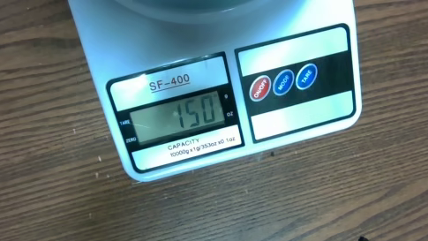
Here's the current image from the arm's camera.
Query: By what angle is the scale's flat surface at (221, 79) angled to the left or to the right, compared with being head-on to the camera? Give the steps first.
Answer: Normal (right, down, forward): x=0.11, y=0.14, z=-0.98
Result: To the right by 8°.
